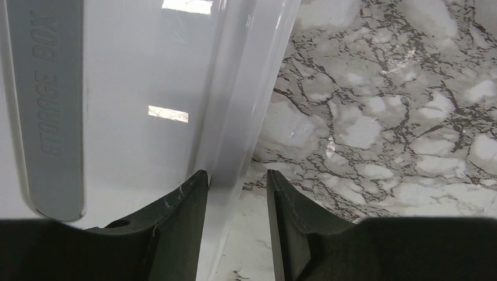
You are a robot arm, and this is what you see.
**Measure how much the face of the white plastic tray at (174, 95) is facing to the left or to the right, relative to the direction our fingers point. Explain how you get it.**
Normal (right, down, forward): x=0.08, y=0.42, z=-0.90
Fingers: x=0.00, y=-0.76, z=0.65
Result: 5° to the right.

